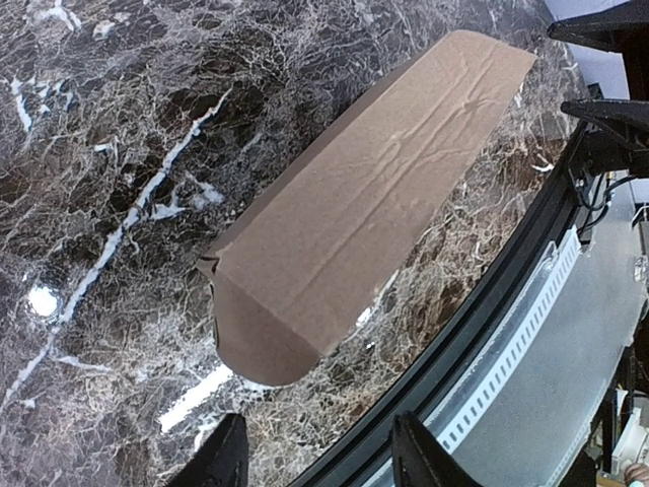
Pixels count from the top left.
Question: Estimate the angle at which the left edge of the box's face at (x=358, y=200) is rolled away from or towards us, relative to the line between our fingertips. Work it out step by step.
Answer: Normal (right, down, forward): [-0.18, -0.51, -0.84]
Line between the fingertips: [1.00, -0.02, 0.01]
Result: 10° away

